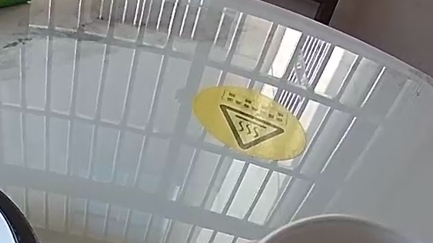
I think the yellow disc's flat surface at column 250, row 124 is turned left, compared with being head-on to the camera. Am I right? no
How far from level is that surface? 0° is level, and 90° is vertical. 0°
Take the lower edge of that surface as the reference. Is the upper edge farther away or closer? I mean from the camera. farther away
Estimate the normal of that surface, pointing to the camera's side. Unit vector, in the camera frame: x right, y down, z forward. x=0.28, y=-0.78, z=-0.55
